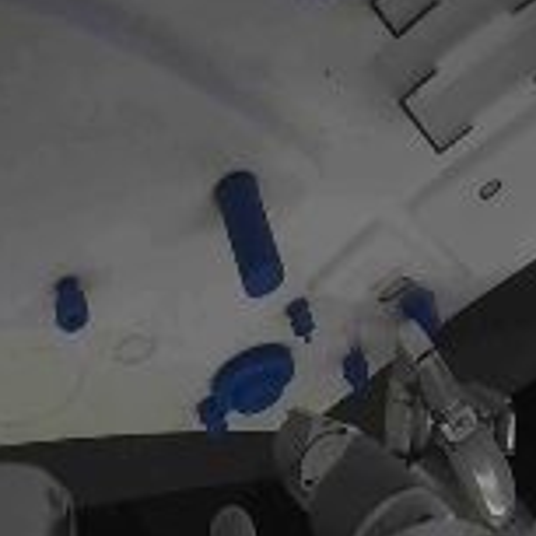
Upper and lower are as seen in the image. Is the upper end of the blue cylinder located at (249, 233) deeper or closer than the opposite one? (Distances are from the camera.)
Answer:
Deeper
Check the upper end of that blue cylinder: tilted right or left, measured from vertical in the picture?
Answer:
Left
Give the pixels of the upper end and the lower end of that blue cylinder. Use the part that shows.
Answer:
(230, 174) and (268, 292)
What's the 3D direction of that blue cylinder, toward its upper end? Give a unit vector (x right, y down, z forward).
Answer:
[-0.33, -0.81, 0.48]
